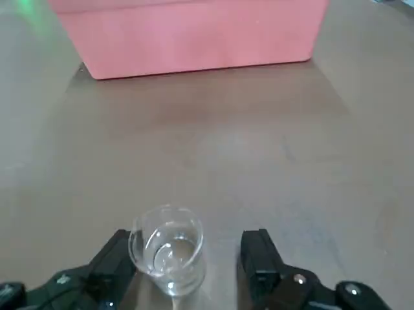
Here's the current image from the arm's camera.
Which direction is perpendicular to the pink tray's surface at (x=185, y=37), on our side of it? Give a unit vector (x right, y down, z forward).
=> x=0.04, y=0.79, z=-0.62
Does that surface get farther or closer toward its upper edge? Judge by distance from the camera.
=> Closer
